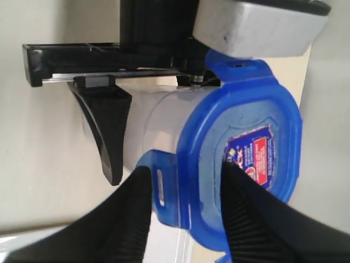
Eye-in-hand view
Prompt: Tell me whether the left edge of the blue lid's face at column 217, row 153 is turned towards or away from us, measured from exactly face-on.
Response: towards

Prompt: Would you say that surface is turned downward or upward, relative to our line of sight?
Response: down

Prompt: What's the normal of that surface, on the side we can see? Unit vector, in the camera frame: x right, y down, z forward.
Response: (0.60, 0.17, -0.78)

